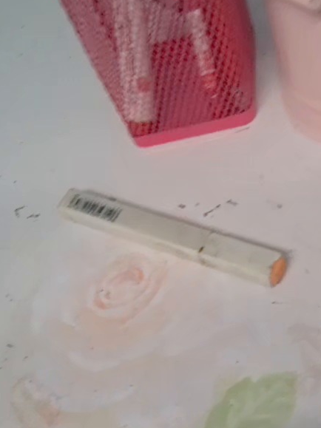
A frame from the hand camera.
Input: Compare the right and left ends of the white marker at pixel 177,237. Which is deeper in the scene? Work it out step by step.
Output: Ends: right 285,272; left 59,199
Axis, left to right (right, down, forward): [0.77, 0.19, -0.61]
Result: the left end
